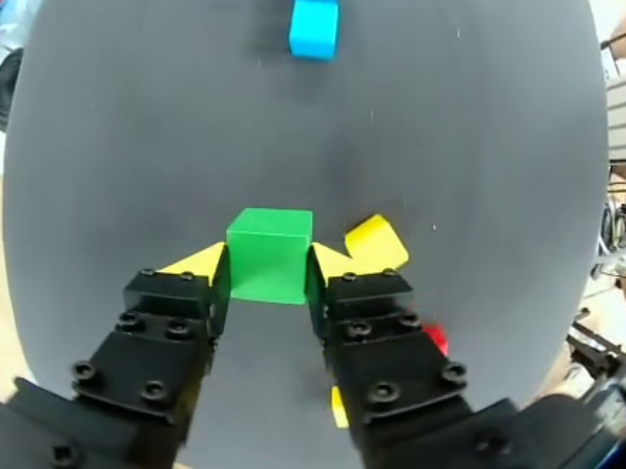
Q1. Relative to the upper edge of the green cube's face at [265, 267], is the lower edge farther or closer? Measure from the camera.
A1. Farther.

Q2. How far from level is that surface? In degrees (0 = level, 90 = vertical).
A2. 5°.

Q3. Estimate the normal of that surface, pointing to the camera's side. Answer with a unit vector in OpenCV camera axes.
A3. x=0.02, y=0.33, z=-0.95

